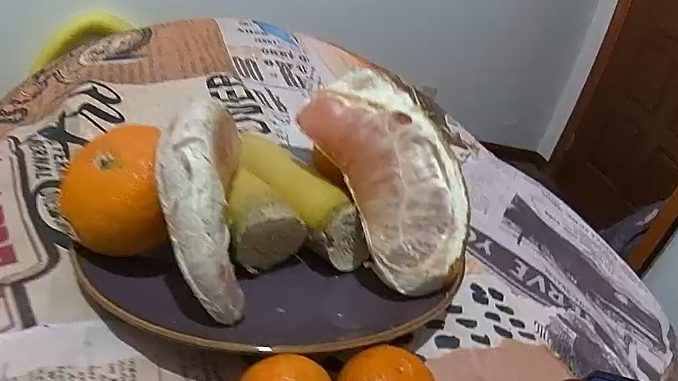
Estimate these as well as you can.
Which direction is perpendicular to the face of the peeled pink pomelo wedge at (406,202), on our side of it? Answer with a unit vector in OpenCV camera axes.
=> (-0.24, -0.30, -0.92)
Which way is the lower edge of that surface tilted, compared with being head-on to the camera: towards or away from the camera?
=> Towards.
